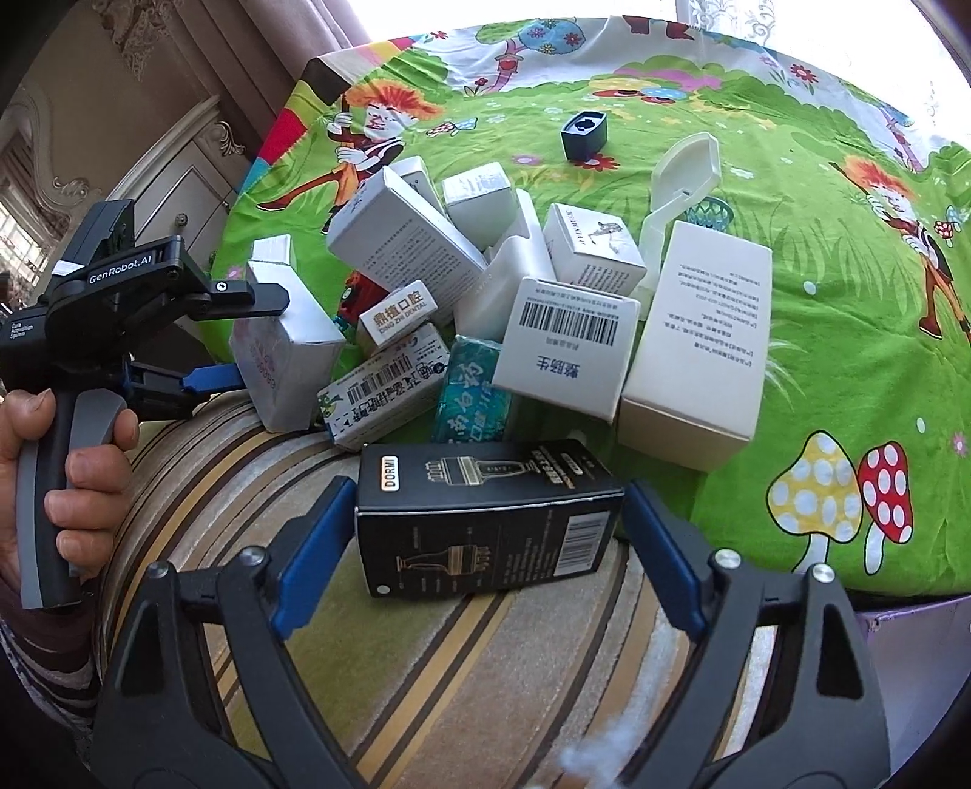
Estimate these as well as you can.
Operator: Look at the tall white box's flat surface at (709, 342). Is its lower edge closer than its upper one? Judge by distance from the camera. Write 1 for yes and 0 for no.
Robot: 1
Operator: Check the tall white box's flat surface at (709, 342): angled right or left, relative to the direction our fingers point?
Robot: left
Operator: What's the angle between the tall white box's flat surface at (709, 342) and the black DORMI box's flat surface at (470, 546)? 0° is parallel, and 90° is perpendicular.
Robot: 51°
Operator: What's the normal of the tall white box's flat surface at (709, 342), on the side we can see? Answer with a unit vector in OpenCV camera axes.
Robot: (-0.27, -0.39, -0.88)
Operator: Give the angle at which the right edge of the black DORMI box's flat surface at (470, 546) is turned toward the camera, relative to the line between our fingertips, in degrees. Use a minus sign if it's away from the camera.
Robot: -11
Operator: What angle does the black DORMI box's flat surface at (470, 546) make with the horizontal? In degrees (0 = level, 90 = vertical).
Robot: 51°
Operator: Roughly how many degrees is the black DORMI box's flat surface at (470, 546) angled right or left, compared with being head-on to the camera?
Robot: 12° right
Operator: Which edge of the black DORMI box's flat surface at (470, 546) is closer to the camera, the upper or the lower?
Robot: upper
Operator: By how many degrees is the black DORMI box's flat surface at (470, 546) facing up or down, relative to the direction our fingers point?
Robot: 2° down
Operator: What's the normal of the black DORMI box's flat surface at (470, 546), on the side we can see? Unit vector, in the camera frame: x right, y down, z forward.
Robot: (0.18, 0.33, -0.93)
